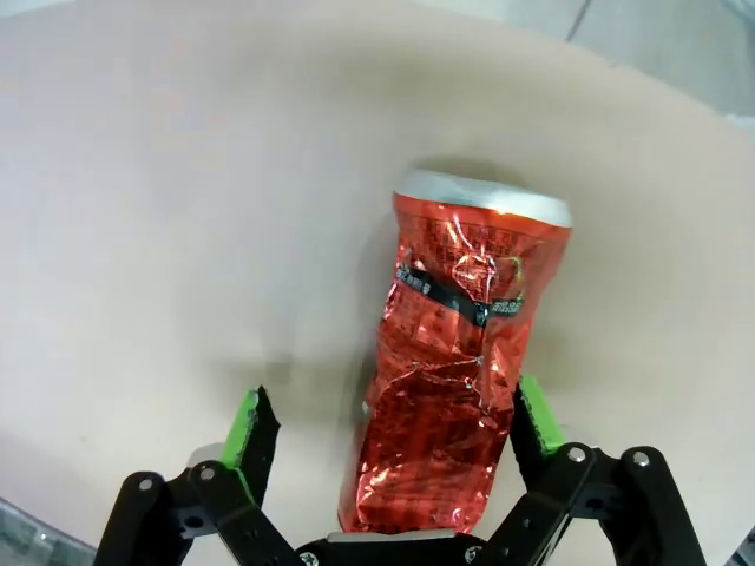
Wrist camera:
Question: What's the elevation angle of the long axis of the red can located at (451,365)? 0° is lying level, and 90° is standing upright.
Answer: 6°

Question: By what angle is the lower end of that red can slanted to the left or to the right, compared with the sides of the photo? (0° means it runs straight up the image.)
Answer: 13° left

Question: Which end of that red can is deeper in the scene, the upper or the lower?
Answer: lower

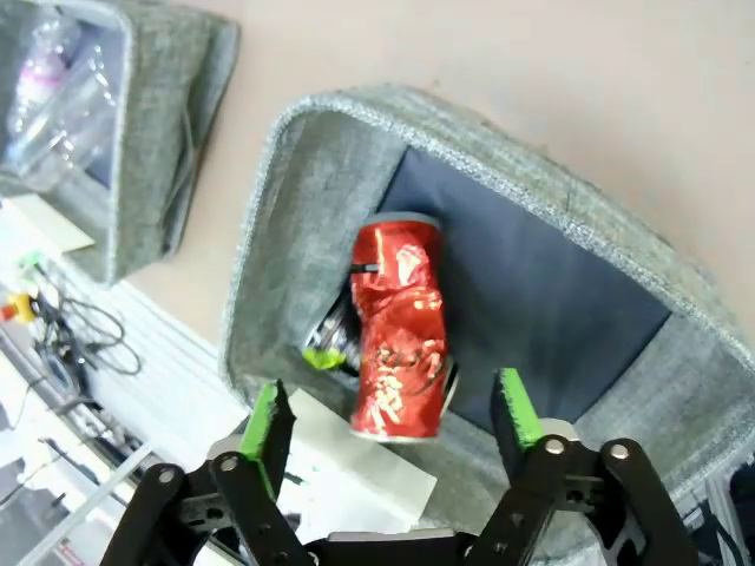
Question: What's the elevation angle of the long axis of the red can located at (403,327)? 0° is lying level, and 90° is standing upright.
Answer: 28°

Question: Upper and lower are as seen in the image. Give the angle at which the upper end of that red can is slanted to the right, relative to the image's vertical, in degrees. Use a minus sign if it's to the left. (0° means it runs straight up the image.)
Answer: -3

